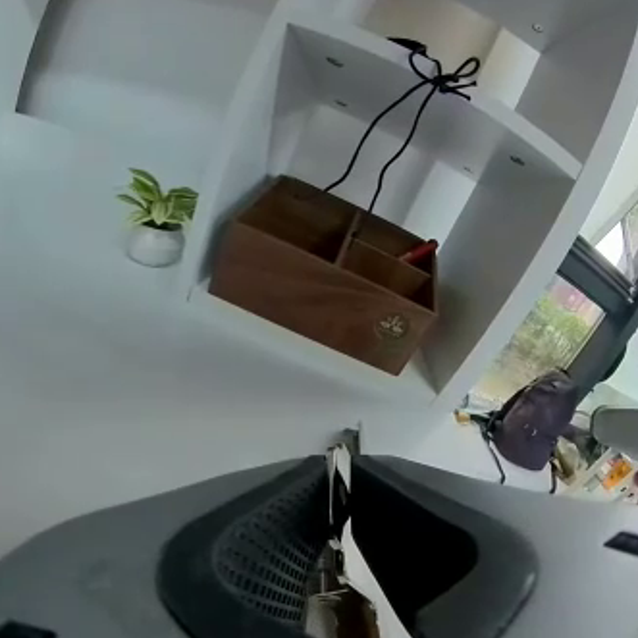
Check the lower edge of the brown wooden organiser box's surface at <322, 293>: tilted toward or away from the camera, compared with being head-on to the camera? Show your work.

Normal (right, down, forward): (-0.13, 0.40, -0.91)
Result: Away from the camera.

